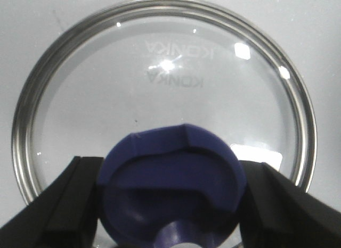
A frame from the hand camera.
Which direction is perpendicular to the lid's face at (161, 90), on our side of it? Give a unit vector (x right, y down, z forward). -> x=0.04, y=0.21, z=-0.98
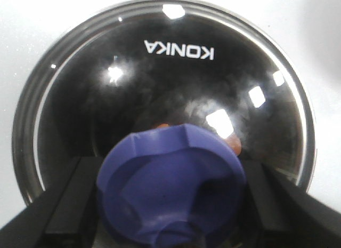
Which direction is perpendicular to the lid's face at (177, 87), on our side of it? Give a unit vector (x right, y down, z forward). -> x=0.03, y=0.09, z=-1.00
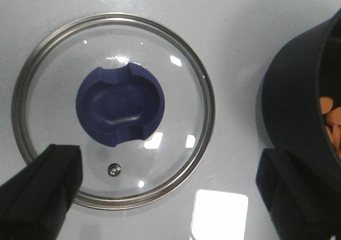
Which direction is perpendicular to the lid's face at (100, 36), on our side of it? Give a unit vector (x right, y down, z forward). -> x=0.19, y=-0.04, z=-0.98
